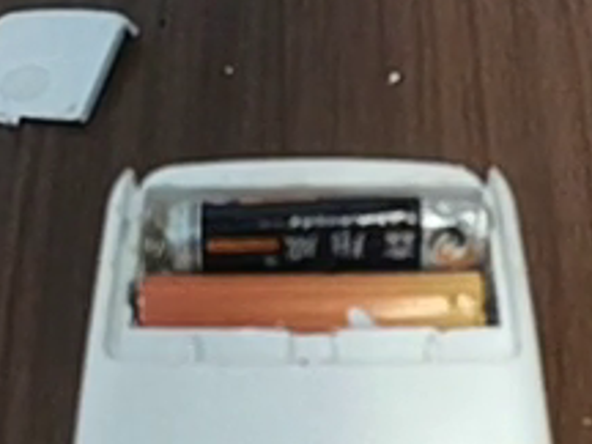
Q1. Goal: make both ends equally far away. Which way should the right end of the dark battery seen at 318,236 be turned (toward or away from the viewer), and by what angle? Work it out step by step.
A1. Ends: right 489,232; left 146,238
Axis, left to right (right, down, forward): (1.00, -0.02, -0.02)
Result: 0 degrees

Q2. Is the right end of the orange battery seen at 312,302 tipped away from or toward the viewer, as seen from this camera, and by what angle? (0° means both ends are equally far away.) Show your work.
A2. Ends: right 486,297; left 138,304
Axis, left to right (right, down, forward): (1.00, -0.02, 0.01)
Result: 2 degrees away

